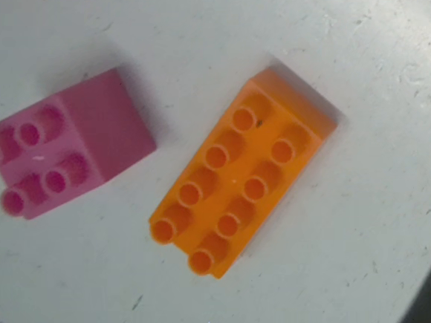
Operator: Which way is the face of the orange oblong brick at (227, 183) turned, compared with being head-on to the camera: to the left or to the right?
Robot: To the left.
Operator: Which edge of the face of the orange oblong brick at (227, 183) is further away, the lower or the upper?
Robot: The lower edge.
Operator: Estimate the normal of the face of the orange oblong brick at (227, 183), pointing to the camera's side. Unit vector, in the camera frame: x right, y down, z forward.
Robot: x=-0.50, y=0.46, z=-0.74
